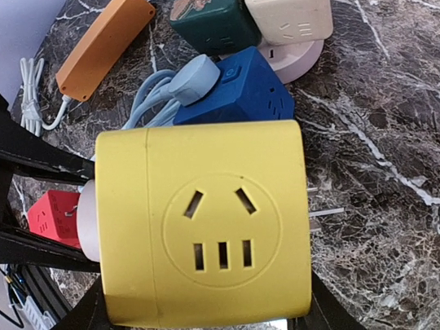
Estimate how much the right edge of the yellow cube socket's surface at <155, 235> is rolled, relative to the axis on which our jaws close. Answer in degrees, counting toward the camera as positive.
-2

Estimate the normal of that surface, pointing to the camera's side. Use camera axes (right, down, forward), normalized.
[0.04, -0.11, -0.99]

